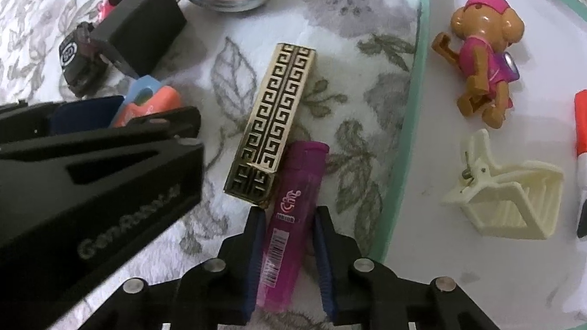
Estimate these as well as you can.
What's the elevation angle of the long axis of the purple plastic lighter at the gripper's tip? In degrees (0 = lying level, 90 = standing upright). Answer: 2°
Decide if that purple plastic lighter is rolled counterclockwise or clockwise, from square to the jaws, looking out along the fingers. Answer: CW
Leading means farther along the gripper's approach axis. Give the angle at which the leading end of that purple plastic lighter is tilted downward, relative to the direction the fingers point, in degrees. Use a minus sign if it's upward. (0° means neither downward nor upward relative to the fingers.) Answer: -62
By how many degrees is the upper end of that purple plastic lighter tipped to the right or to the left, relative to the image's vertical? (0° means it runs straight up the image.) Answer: 13° right
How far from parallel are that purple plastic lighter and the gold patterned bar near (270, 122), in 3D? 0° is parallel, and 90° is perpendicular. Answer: 4°
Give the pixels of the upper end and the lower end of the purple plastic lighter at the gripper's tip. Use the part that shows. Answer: (308, 140) and (270, 311)
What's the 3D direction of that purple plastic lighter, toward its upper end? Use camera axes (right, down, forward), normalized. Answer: x=0.21, y=-0.96, z=0.16
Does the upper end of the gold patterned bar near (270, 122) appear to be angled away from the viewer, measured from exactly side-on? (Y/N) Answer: Y
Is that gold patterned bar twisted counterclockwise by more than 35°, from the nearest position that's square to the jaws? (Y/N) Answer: N
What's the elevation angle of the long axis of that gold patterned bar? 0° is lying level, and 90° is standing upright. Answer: 0°
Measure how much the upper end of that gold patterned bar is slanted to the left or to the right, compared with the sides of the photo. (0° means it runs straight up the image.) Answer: 17° right
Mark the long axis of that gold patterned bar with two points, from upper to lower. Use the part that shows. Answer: (294, 43) and (247, 201)
